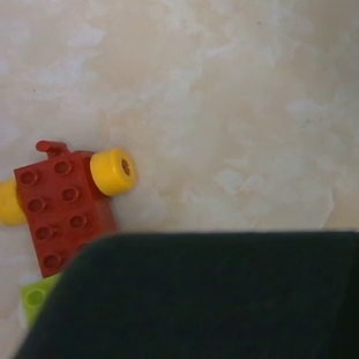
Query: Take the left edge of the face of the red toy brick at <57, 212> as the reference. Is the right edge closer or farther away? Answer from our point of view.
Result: closer
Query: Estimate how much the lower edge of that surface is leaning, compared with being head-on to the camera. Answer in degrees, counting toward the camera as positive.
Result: 0
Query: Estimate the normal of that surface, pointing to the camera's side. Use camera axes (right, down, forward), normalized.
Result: (-0.26, -0.04, -0.96)
